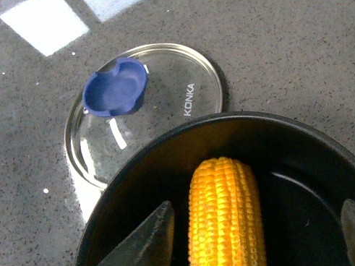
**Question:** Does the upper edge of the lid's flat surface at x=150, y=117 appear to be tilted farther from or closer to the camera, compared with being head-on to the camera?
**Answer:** Farther

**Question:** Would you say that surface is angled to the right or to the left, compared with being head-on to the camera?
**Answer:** Left

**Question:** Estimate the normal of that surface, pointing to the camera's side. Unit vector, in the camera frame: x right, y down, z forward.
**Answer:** [-0.33, -0.45, -0.83]

